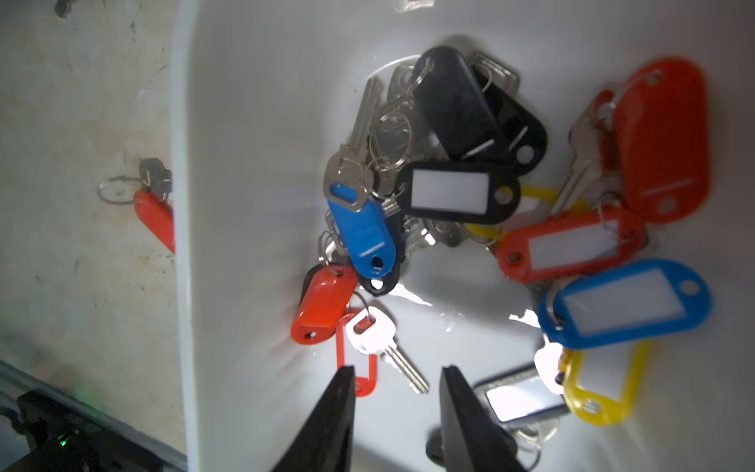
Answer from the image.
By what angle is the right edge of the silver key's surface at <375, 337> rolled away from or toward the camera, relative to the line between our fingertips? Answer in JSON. {"direction": "toward", "degrees": 10}
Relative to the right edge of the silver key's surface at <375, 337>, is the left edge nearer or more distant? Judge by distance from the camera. More distant
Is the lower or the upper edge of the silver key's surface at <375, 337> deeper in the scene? Lower
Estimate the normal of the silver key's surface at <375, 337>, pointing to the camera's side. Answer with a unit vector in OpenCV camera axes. x=-0.21, y=0.25, z=-0.95
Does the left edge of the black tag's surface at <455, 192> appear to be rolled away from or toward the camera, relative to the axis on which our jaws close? Away
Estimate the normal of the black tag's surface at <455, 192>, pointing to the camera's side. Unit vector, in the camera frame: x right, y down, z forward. x=-0.31, y=0.21, z=-0.93
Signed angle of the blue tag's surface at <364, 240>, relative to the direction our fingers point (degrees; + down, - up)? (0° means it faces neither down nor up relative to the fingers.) -15
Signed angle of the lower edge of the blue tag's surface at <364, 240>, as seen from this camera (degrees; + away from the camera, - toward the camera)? 13
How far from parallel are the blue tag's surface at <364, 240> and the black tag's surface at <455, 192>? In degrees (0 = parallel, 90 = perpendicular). 3 degrees
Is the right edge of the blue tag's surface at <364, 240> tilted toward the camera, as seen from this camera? Yes
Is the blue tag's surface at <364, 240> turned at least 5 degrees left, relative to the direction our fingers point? Yes
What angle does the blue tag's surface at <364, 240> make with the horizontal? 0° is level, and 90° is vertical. 5 degrees
